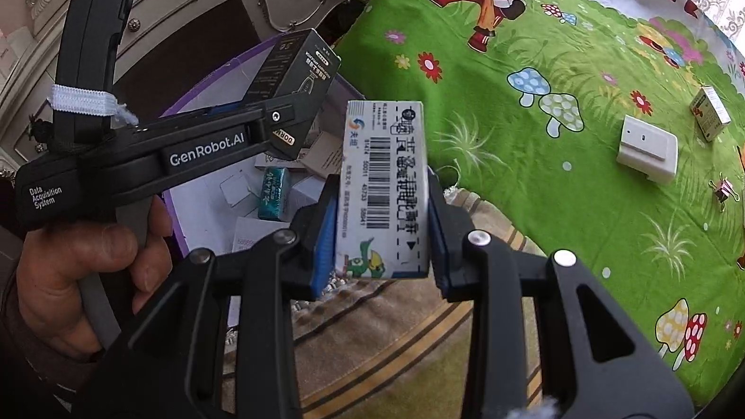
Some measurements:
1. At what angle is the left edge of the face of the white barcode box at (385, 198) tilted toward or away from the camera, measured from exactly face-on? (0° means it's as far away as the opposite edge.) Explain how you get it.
Normal (right, down, forward): x=-0.08, y=-0.25, z=-0.96
Result: Away by 3 degrees.
